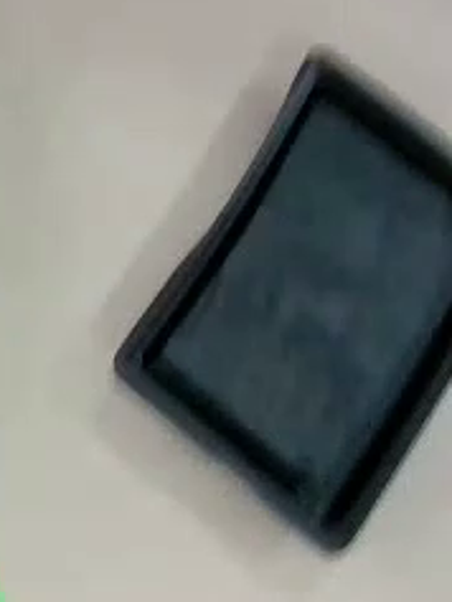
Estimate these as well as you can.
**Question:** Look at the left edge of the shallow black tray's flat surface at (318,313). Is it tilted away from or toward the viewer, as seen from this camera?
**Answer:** toward

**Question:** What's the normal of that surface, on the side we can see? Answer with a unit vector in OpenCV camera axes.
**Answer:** (0.21, -0.14, -0.97)

